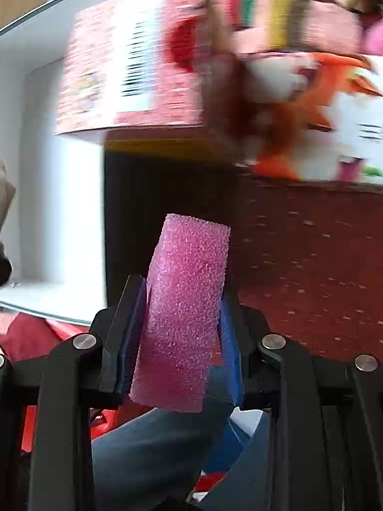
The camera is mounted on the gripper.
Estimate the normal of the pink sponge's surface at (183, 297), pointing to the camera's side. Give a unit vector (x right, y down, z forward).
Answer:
x=0.04, y=-0.21, z=-0.98
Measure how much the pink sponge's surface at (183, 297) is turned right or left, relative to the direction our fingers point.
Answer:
0 degrees
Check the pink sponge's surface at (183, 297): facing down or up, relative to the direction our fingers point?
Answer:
up
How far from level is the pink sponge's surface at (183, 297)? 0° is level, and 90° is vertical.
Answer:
29 degrees
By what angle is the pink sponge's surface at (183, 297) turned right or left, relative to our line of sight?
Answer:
1 degree right
